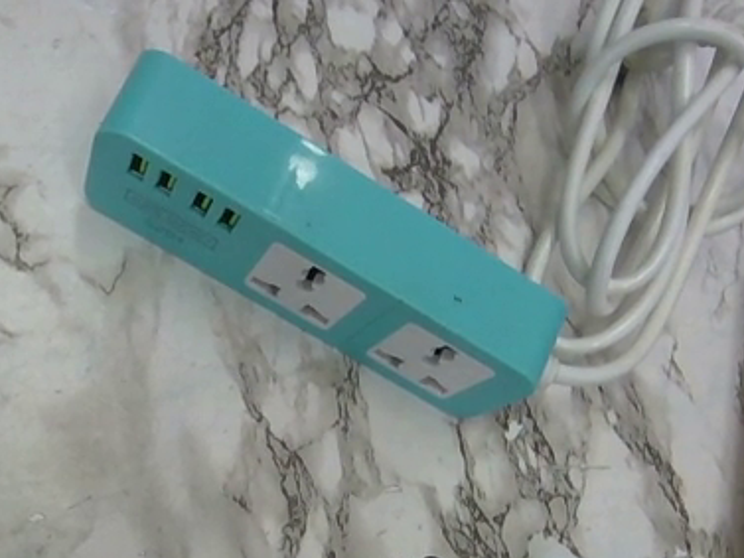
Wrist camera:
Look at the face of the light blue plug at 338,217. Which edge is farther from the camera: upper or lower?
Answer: upper
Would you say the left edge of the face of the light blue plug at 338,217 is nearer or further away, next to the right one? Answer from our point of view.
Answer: nearer
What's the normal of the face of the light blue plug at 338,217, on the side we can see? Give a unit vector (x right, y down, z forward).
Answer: [0.43, -0.35, -0.83]
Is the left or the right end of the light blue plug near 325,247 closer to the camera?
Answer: left
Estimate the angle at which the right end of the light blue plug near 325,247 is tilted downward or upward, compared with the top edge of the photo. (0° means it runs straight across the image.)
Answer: down by 31°
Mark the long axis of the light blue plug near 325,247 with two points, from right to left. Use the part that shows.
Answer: 541,380 and 106,115
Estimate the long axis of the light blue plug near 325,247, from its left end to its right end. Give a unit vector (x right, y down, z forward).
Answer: [0.83, 0.52, 0.21]
